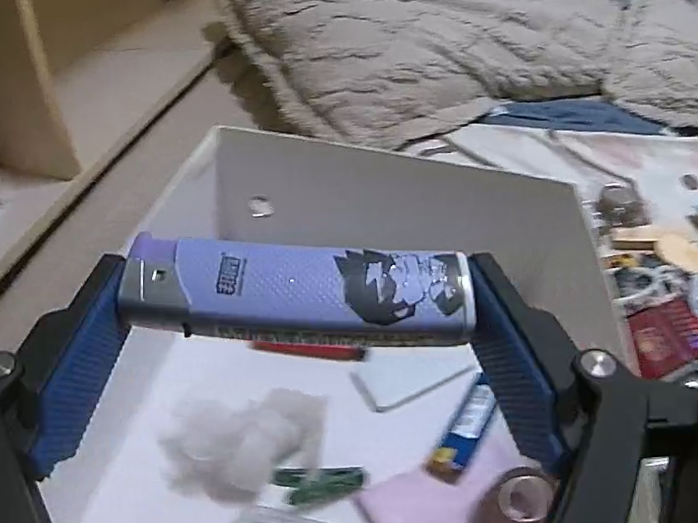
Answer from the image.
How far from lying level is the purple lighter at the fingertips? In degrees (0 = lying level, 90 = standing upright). 1 degree
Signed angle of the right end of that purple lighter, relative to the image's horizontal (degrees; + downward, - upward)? 3
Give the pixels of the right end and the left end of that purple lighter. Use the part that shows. x=475, y=298 and x=120, y=278
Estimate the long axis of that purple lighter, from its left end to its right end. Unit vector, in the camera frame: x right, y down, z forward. x=1.00, y=0.04, z=0.08
